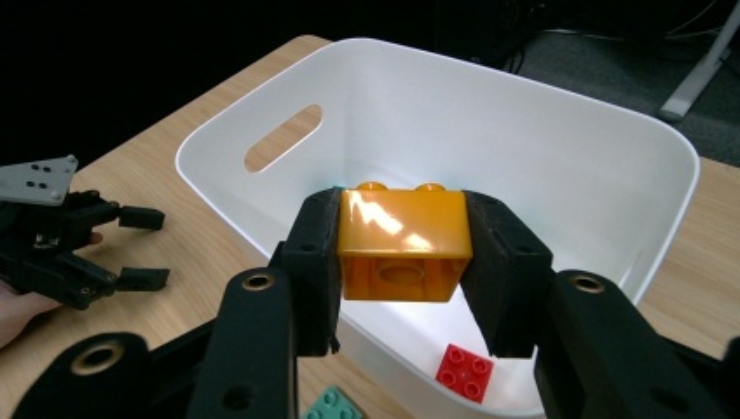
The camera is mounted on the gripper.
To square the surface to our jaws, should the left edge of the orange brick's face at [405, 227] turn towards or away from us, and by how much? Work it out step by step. Normal (right, down, forward): (0.00, -0.56, -0.83)
Line between the fingertips: (1.00, 0.01, 0.01)
Result: 0°
